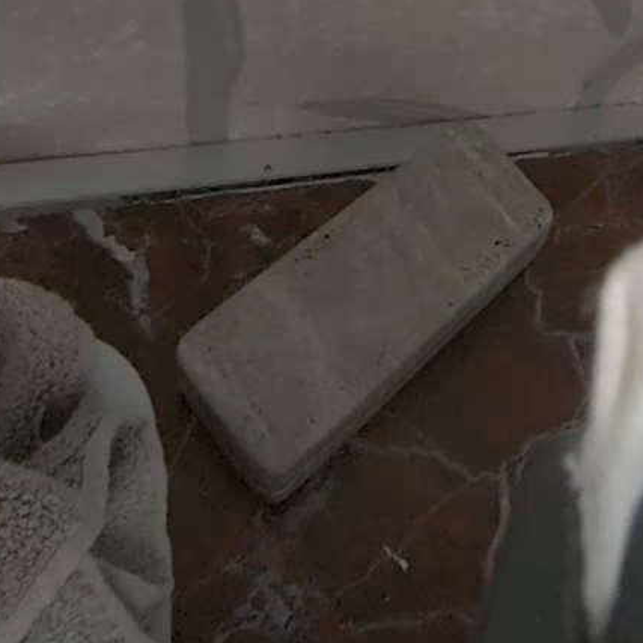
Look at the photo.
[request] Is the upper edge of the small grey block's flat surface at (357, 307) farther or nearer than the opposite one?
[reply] farther
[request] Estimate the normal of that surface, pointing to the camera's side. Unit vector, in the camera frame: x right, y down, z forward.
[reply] x=0.06, y=-0.36, z=-0.93
